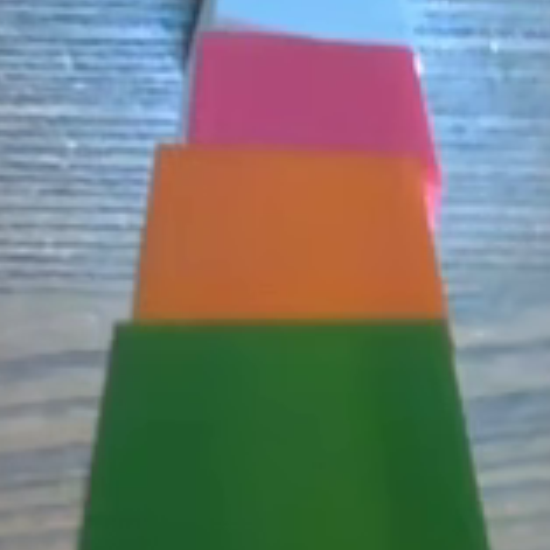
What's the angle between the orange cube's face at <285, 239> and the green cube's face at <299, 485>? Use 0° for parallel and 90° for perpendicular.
2 degrees

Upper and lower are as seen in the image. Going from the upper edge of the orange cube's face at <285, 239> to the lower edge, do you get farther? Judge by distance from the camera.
nope

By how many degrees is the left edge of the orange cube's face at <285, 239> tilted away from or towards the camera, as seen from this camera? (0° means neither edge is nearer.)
2 degrees away

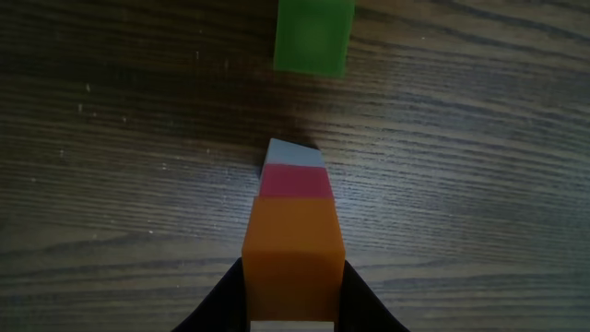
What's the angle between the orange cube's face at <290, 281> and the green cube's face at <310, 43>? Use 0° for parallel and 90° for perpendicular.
9 degrees

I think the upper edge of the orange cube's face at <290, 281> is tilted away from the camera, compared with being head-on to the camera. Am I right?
nope

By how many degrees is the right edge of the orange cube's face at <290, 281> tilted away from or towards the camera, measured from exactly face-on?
0 degrees

